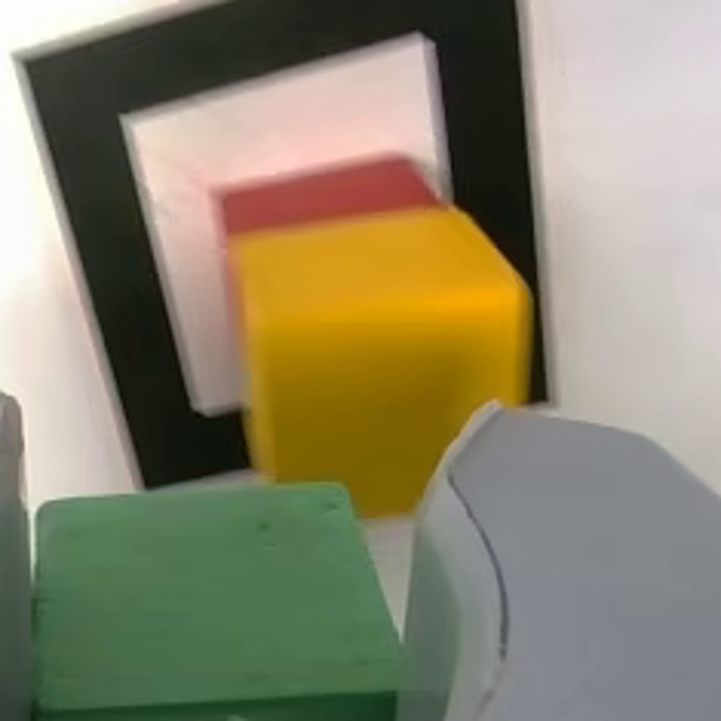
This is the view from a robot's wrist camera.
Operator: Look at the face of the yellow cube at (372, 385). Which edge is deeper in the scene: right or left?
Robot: the right edge
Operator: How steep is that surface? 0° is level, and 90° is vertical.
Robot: 1°
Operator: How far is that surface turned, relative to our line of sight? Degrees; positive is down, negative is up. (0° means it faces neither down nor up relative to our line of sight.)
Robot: 25
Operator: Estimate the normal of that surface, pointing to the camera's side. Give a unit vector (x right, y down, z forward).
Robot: [0.16, 0.40, -0.90]
